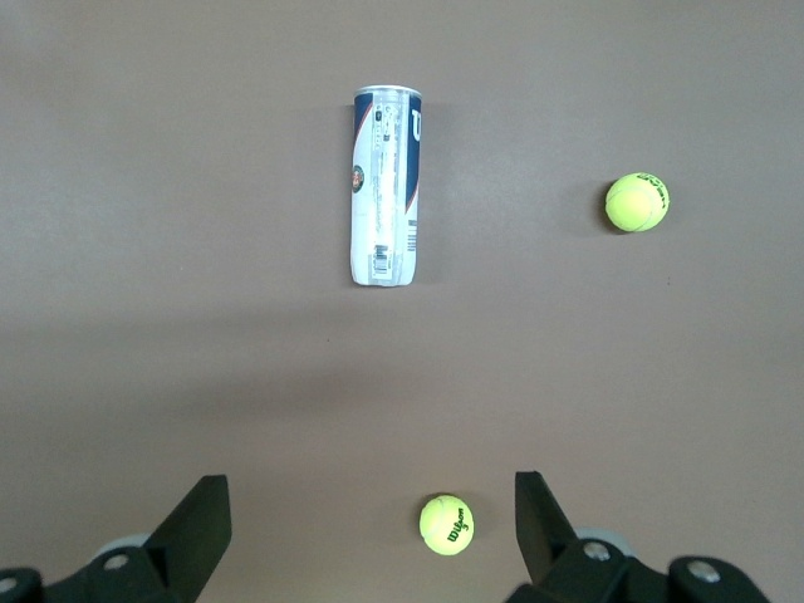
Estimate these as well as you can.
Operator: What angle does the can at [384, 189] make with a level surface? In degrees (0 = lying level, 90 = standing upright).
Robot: 2 degrees
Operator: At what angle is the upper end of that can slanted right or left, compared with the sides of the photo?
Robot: right by 2 degrees
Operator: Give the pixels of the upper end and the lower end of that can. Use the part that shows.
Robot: [387, 85] and [381, 285]
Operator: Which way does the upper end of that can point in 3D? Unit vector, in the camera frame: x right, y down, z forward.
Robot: x=0.03, y=-0.98, z=-0.17
